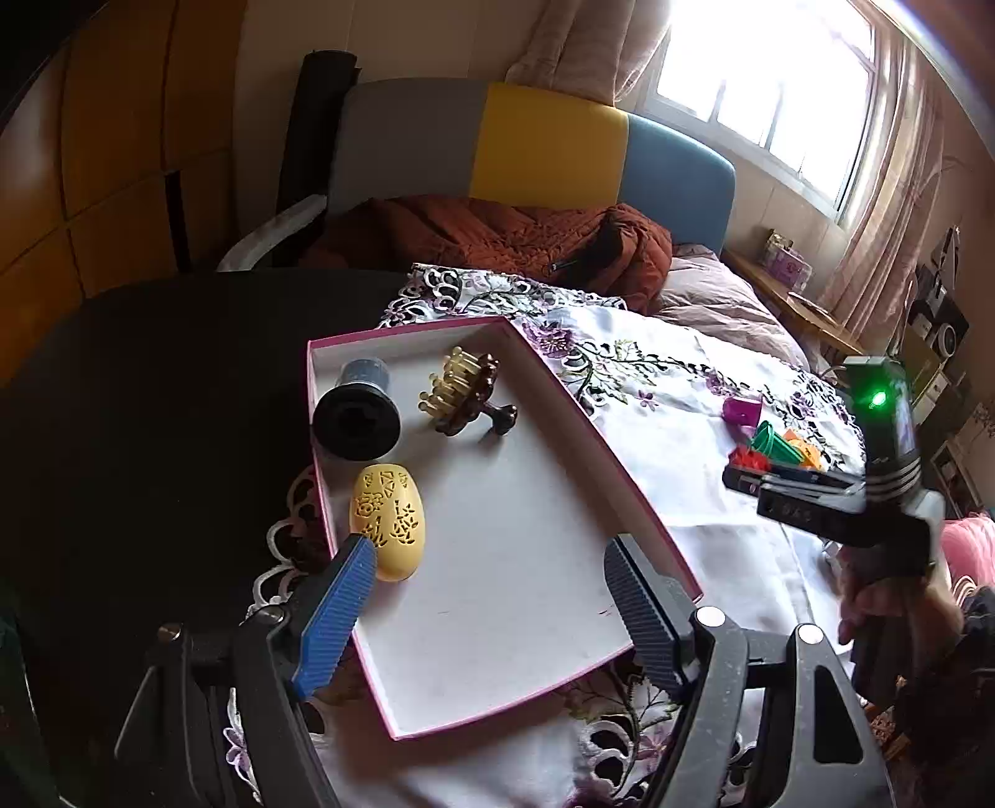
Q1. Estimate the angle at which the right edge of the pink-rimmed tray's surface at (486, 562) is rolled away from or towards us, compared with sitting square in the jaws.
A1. Away from us by 8°.

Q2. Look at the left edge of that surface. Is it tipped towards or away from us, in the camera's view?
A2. Towards us.

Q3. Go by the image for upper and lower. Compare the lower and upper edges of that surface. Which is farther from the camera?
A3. The upper edge.

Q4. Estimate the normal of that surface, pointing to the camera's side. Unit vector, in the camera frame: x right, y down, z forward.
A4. x=0.17, y=-0.72, z=-0.67

